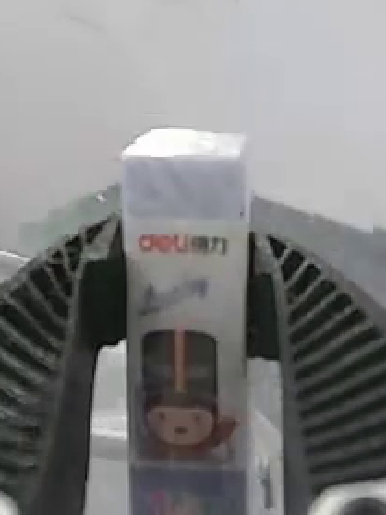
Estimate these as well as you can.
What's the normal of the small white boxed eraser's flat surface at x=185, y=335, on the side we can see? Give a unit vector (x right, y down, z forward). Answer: x=-0.13, y=0.36, z=-0.93
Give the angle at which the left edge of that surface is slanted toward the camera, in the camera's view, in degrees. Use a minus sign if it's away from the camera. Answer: -8
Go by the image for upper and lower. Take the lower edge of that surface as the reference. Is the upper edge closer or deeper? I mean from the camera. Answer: Closer.
